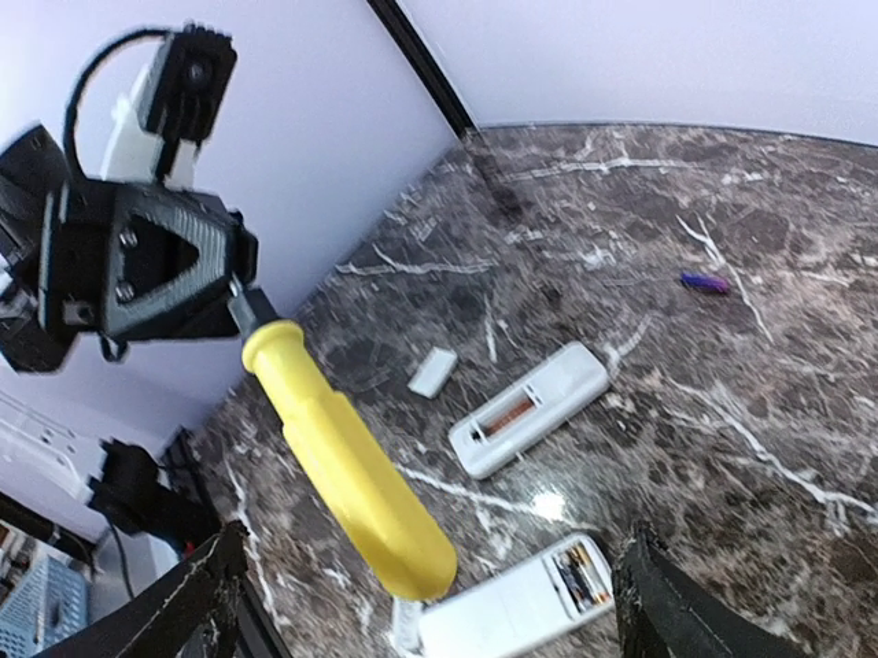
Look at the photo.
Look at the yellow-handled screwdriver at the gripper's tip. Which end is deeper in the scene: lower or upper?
The upper end
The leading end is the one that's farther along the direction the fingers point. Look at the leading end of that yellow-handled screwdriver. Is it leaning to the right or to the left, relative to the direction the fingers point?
To the left
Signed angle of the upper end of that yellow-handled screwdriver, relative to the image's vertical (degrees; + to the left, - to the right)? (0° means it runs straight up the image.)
32
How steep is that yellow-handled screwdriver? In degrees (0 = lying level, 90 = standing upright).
28 degrees
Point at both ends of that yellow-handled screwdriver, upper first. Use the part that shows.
(x=238, y=280) and (x=439, y=597)
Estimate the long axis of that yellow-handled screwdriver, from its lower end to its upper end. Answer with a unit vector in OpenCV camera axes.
x=-0.58, y=-0.72, z=0.38
